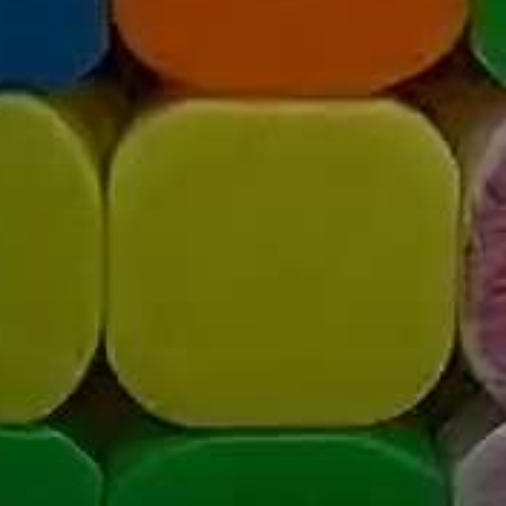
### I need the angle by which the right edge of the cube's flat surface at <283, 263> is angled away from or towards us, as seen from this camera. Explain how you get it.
Normal (right, down, forward): x=0.04, y=0.31, z=-0.95
Result: Away by 3°.

